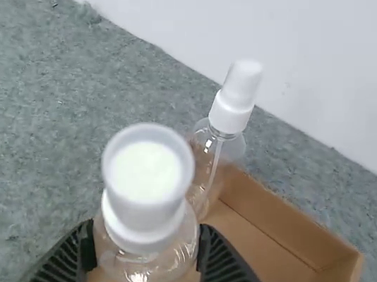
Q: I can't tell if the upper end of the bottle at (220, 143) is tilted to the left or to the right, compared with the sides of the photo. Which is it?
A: to the right
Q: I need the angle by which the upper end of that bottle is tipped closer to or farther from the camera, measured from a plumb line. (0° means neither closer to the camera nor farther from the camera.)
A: 2° farther from the camera
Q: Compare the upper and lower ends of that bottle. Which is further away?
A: the lower end
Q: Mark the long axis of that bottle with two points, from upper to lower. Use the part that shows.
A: (245, 58) and (197, 221)
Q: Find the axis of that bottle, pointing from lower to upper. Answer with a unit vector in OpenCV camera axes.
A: [0.12, -0.69, -0.71]
